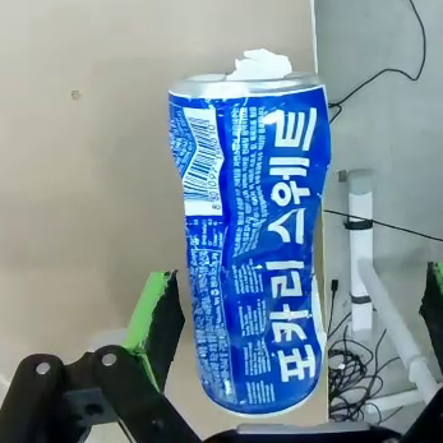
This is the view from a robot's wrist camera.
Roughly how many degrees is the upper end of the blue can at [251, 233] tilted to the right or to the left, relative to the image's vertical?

left by 3 degrees

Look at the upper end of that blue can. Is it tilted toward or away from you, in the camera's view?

toward

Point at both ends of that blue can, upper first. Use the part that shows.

[245, 50] and [263, 415]

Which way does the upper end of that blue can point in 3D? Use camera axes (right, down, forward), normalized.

(-0.06, -0.92, -0.40)

